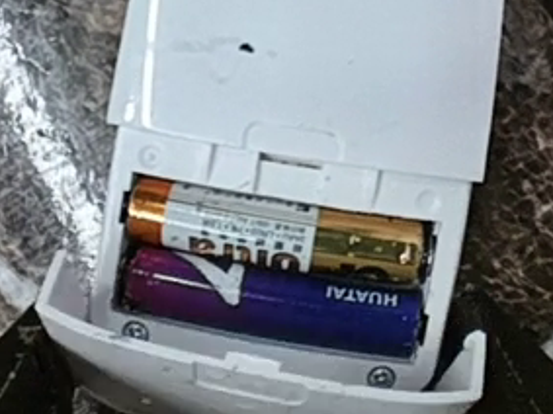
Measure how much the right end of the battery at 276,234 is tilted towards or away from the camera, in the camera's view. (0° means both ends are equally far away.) 1° towards
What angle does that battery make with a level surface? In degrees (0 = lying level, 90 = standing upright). 1°
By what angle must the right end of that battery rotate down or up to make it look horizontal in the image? turn it 10° up
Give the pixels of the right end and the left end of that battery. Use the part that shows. 426,255 and 127,205
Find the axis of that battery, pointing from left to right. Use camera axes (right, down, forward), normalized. (0.98, 0.17, -0.03)
